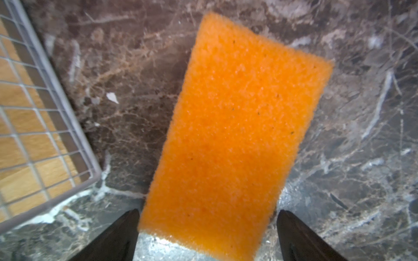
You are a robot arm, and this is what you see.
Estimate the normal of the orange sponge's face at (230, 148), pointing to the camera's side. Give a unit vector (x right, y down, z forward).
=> (0.00, 0.08, -1.00)
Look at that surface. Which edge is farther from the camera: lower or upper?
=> The lower edge
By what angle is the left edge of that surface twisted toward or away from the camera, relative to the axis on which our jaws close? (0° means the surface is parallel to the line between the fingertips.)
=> 1 degree away from the camera
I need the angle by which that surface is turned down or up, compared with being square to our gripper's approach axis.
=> 20 degrees up
